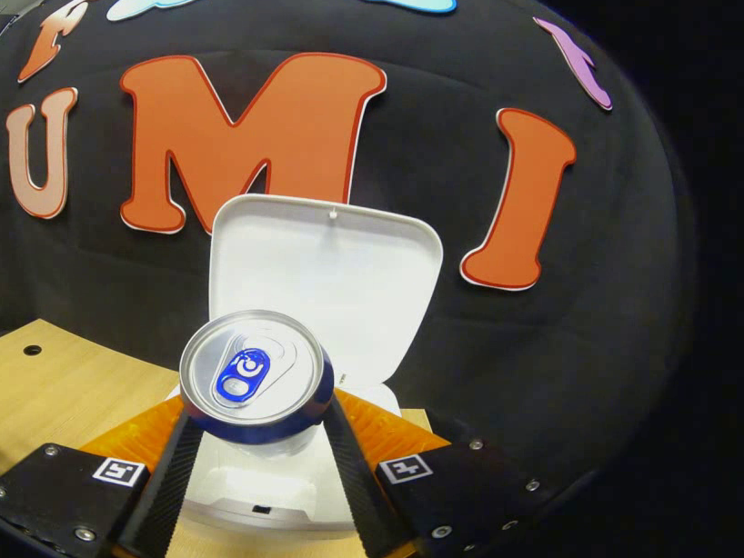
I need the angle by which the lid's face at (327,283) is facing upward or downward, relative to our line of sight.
25° down
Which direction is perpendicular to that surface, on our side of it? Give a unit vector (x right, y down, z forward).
[0.08, 0.41, -0.91]
